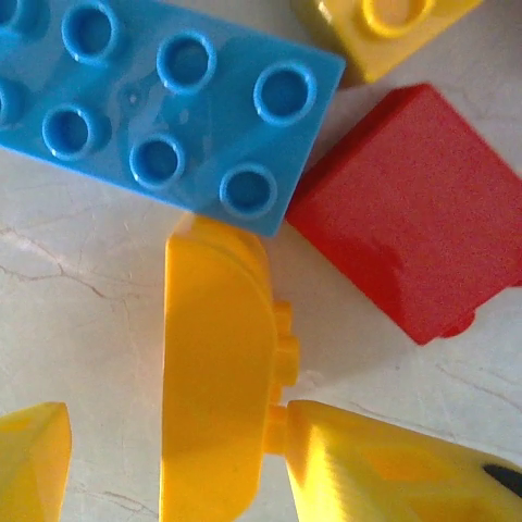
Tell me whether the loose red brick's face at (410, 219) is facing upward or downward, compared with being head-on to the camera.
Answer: Downward.
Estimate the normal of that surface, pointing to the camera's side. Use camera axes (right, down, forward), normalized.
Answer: x=0.05, y=0.31, z=-0.95
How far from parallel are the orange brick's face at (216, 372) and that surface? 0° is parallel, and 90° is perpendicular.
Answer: 2 deg.
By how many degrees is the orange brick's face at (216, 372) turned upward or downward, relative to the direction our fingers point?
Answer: Upward by 7 deg.
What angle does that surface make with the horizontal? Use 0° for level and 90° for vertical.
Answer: 3 deg.
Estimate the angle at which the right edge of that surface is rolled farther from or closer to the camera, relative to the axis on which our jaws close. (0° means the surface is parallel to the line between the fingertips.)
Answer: Closer to the camera by 6 deg.
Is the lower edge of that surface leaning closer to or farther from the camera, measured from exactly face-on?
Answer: Farther from the camera.
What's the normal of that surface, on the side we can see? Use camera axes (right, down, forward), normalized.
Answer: x=0.08, y=0.32, z=-0.94
